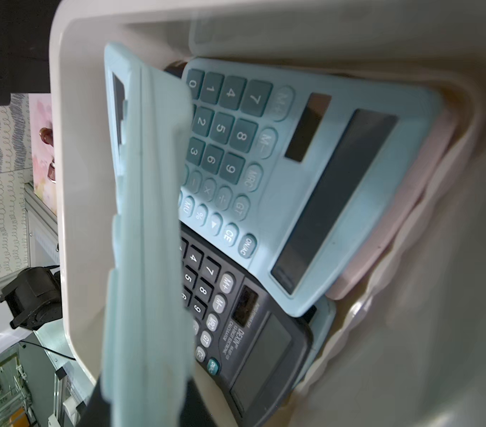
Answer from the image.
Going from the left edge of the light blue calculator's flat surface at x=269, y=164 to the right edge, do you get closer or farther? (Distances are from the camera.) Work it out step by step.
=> Normal (right, down, forward): [-0.49, 0.18, -0.85]
Result: closer
